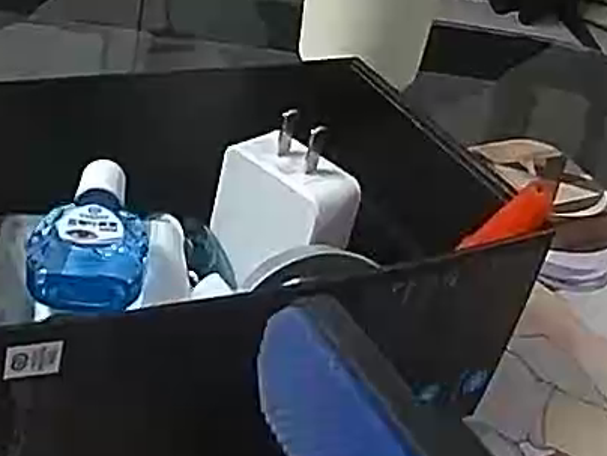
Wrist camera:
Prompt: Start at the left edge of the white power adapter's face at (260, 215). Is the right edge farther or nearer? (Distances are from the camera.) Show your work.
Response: Normal (right, down, forward): (-0.62, 0.26, -0.74)
Result: Nearer.

